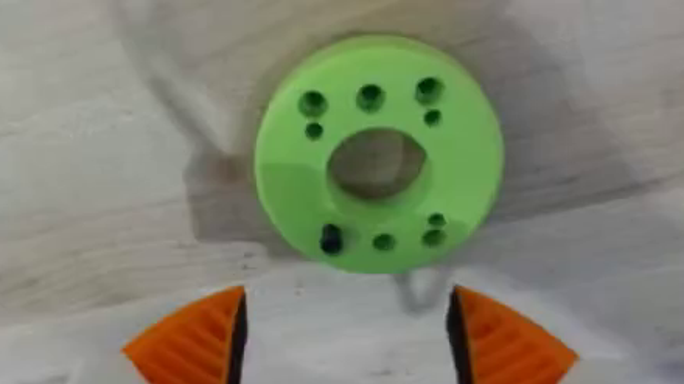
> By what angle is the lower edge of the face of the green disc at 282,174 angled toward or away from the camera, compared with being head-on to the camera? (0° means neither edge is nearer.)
away by 27°
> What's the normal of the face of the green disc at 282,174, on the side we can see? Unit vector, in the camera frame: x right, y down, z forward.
(-0.01, 0.47, -0.88)
